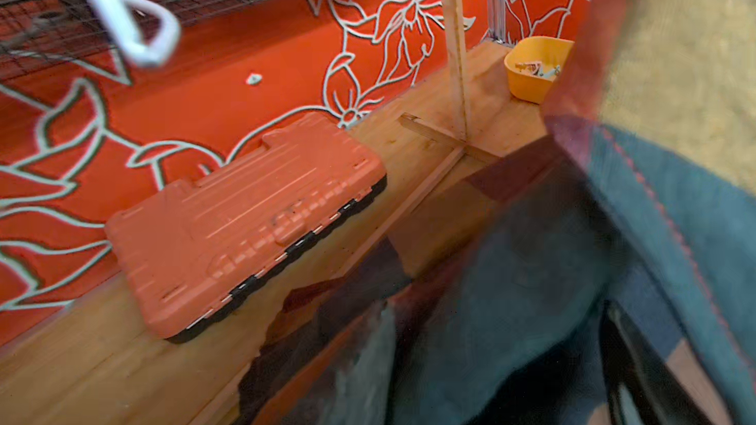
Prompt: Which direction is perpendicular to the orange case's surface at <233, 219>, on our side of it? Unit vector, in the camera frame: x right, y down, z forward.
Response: (-0.23, -0.64, -0.73)

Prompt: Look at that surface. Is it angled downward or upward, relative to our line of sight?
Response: upward

